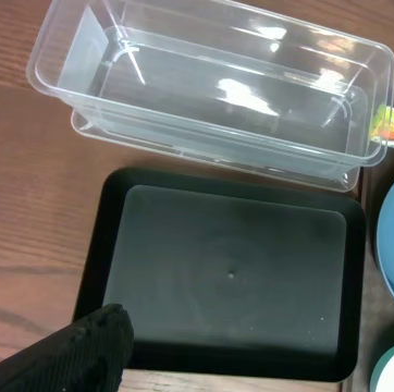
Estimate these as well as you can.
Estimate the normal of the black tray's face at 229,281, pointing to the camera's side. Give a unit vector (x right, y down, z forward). [-0.10, -0.22, -0.97]
